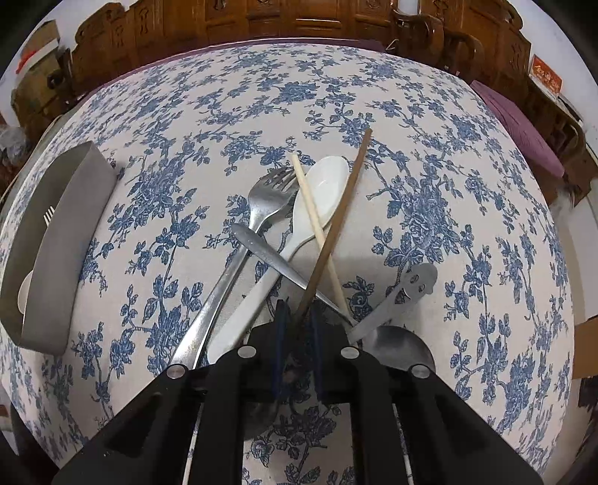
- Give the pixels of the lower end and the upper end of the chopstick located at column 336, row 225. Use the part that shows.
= column 297, row 322 and column 370, row 128
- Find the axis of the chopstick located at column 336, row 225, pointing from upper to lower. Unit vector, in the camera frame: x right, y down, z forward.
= [-0.37, 0.82, -0.43]
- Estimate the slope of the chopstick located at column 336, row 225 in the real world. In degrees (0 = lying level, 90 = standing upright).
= 1°
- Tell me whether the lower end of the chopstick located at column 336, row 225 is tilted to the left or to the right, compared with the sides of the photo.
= Left
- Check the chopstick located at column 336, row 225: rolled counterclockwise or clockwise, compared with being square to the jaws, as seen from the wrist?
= CW
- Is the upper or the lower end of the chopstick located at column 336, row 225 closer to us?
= Lower
